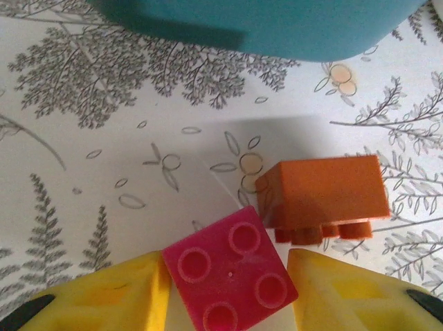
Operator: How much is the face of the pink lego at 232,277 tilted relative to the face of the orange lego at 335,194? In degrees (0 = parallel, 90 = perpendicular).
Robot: 4 degrees
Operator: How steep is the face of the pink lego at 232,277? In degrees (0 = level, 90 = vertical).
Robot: 5 degrees
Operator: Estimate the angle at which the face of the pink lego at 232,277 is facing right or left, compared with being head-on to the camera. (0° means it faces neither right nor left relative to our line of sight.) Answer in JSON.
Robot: {"direction": "right", "degrees": 3}
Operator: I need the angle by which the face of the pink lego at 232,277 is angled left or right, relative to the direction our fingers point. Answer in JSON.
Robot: {"direction": "right", "degrees": 3}
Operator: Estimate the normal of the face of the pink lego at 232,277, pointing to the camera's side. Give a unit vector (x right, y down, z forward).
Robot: [0.01, -0.22, -0.98]
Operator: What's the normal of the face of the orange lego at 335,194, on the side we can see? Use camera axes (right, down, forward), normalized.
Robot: [0.07, -0.25, -0.97]
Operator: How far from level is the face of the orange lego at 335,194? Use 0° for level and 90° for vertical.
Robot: 2 degrees
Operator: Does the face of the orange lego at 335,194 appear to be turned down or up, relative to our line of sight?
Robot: up
